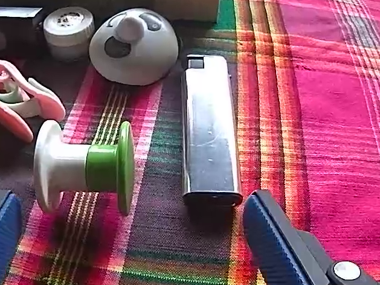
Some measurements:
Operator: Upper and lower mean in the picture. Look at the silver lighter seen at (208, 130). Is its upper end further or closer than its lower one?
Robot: further
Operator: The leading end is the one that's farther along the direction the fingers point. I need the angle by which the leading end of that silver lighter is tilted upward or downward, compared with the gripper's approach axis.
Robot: 33 degrees up
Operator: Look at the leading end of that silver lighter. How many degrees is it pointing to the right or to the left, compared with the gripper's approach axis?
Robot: 6 degrees right
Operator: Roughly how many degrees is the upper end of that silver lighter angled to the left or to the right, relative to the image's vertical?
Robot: 3 degrees left
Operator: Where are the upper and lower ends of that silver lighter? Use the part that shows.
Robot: (202, 53) and (211, 207)
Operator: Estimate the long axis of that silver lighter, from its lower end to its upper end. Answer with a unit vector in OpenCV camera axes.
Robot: x=-0.02, y=-0.81, z=0.59
